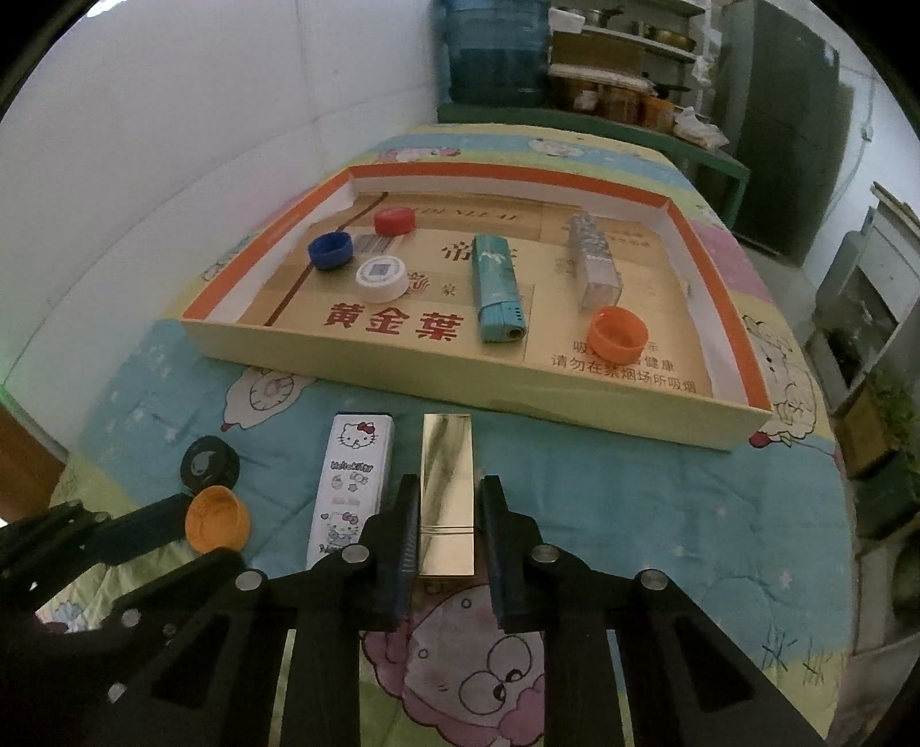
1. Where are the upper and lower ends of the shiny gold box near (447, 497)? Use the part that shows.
(450, 413) and (444, 580)
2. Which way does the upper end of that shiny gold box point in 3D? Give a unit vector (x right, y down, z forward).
[0.02, -0.84, 0.55]
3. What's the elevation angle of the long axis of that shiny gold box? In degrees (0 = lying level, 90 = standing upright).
6°
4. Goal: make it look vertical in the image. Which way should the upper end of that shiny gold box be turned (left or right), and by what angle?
Turn it left by 2°
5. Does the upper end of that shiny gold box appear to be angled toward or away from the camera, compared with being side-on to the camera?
Away from the camera
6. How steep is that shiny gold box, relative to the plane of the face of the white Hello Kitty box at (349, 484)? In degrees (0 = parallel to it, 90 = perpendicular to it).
6°
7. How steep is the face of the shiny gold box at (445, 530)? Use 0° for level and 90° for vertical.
10°
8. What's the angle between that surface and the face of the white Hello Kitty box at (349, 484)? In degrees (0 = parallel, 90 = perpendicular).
10°
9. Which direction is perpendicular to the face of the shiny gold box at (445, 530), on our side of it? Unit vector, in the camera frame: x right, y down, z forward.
[0.03, -0.50, -0.86]
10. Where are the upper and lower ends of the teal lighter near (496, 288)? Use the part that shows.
(486, 233) and (504, 343)
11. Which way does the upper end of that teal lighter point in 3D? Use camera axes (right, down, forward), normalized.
[-0.03, -0.81, 0.59]
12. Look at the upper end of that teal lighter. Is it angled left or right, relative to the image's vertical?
Left
